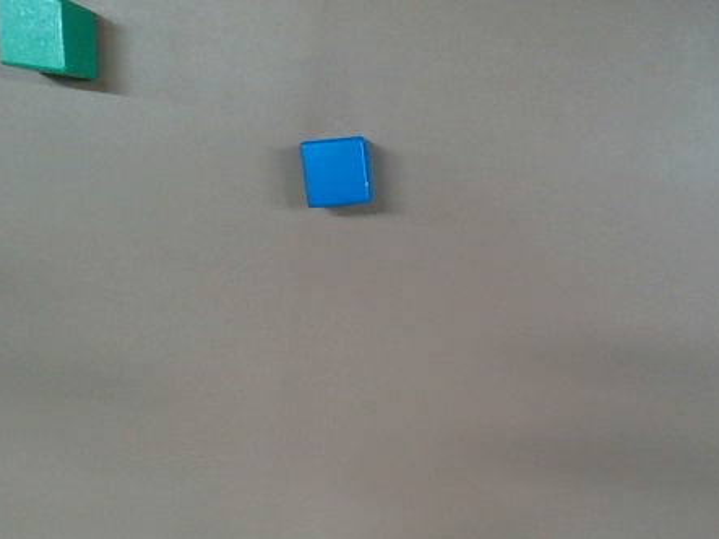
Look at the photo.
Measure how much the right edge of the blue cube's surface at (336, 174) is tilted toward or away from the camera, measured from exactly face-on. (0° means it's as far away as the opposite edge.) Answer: 5 degrees toward the camera
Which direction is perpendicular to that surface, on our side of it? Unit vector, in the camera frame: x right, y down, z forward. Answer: (-0.06, 0.25, -0.97)
